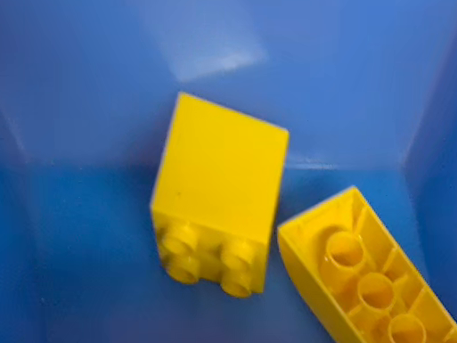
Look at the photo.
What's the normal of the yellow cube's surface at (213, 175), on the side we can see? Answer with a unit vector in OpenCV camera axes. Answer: x=0.07, y=-0.51, z=-0.86
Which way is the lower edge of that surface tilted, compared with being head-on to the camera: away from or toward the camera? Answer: toward
